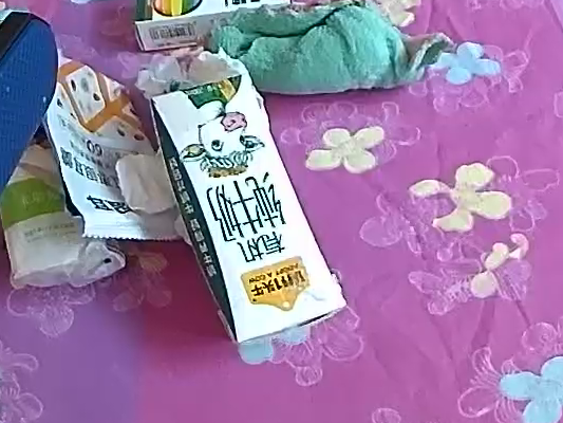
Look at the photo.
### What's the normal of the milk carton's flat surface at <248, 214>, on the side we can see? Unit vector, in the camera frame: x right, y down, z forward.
x=0.11, y=-0.18, z=-0.98

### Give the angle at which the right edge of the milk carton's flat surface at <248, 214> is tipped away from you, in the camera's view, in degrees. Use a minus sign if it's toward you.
4

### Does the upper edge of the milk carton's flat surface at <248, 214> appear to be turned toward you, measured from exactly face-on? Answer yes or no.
No

